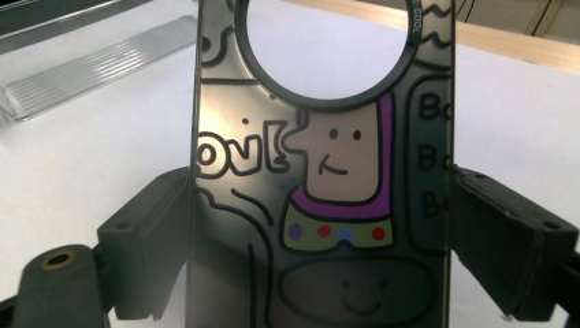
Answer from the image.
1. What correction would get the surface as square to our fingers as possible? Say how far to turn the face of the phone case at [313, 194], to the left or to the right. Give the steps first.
Normal (right, down, forward): (-0.03, -0.01, -1.00)
Fingers: (-0.01, -0.31, 0.95)
Result: turn it 2 deg right
